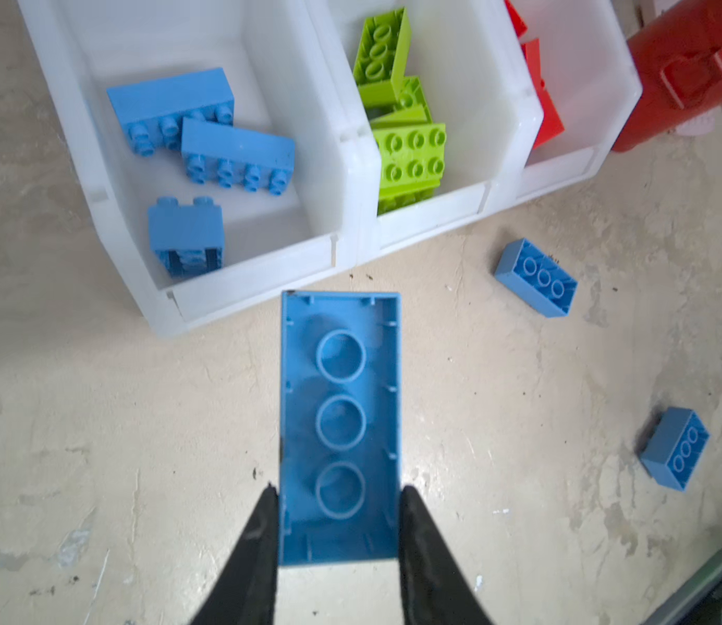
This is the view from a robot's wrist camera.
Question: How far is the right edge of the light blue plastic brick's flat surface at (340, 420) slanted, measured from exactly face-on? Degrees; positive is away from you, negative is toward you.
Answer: 7

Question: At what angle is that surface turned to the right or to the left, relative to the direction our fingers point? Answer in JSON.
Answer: {"direction": "right", "degrees": 7}

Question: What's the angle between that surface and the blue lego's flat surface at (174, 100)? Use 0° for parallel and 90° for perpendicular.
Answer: 11°

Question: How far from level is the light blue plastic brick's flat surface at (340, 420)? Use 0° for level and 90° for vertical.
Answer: 12°

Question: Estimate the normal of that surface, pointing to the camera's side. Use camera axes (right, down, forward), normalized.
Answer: [0.18, -0.06, -0.98]

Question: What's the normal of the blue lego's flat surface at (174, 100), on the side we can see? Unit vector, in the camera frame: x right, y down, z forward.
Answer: [0.37, -0.06, -0.93]

